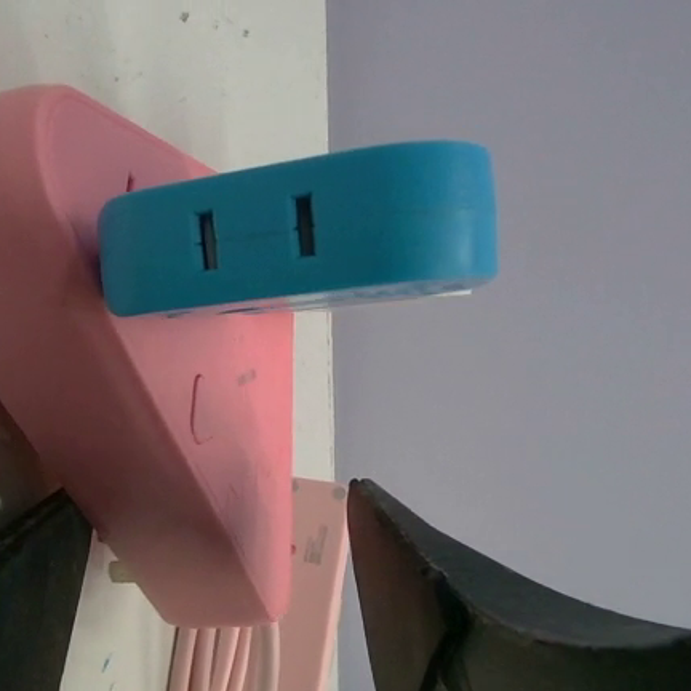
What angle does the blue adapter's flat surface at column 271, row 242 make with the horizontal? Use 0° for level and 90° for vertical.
88 degrees
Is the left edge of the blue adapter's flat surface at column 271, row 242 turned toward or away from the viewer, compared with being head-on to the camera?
away
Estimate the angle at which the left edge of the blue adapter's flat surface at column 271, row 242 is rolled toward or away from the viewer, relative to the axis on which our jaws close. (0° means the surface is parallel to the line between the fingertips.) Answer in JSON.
{"direction": "away", "degrees": 16}
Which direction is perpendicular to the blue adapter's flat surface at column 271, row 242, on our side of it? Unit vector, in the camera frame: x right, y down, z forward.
(-0.12, 0.15, -0.98)
